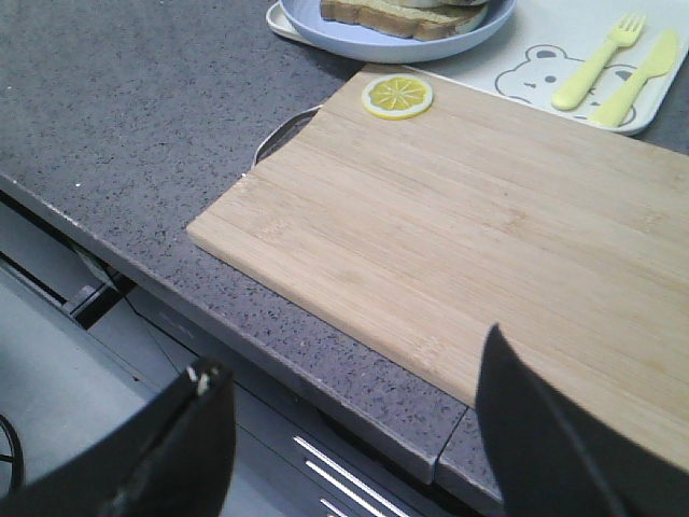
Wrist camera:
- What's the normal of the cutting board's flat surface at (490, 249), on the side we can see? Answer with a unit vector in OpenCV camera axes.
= [-0.07, -0.61, -0.79]
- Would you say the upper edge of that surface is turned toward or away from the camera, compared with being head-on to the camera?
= away
